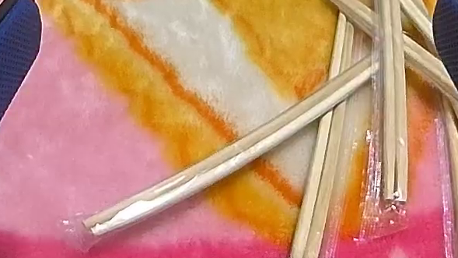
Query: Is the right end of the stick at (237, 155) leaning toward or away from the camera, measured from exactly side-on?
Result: away from the camera
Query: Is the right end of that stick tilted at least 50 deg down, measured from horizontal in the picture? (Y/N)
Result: N
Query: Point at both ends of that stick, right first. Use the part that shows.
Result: (376, 60) and (88, 232)
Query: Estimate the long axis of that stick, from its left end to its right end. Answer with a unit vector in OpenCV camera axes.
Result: (0.76, -0.45, 0.48)
